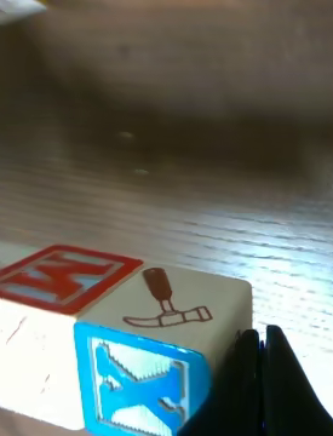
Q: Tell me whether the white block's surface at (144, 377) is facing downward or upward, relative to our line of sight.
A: downward
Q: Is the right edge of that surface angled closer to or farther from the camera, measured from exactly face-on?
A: closer to the camera
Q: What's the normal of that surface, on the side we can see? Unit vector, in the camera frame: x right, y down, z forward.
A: x=-0.40, y=0.23, z=-0.89
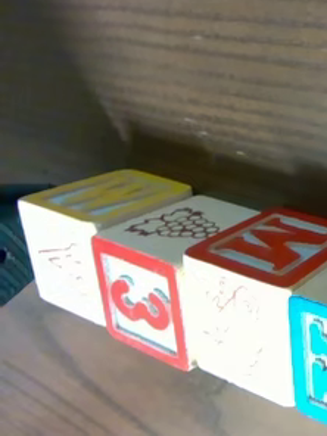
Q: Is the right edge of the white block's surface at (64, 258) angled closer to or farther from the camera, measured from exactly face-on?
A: closer to the camera
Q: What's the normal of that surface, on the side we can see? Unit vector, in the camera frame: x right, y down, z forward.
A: x=-0.80, y=0.28, z=-0.53
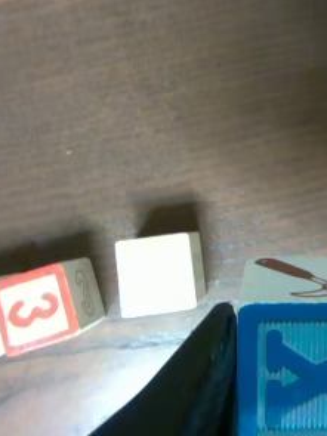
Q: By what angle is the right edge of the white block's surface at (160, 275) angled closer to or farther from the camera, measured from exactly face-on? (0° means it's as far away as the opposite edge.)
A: closer to the camera by 14°
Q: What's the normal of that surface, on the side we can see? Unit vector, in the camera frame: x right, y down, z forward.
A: x=-0.23, y=-0.02, z=-0.97
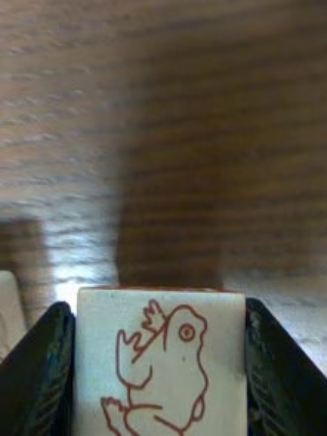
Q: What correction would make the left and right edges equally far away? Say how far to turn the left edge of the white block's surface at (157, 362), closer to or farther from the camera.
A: turn it closer to the camera by 1°
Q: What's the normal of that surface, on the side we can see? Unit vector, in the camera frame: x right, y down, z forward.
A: x=-0.01, y=-0.11, z=-0.99
